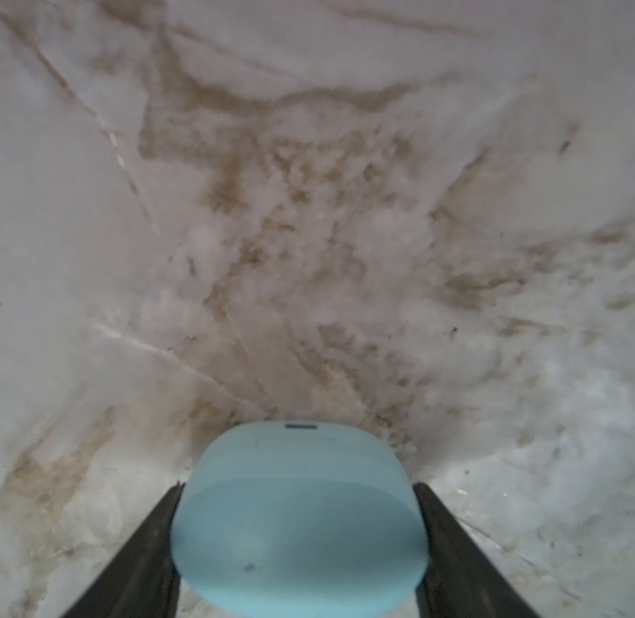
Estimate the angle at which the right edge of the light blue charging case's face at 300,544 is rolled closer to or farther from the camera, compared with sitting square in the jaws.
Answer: Closer to the camera by 1 degree
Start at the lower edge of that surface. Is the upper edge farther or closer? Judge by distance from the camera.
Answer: Closer
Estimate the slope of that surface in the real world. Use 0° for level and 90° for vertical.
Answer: 6 degrees
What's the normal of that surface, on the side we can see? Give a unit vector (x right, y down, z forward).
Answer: x=0.04, y=0.20, z=-0.98
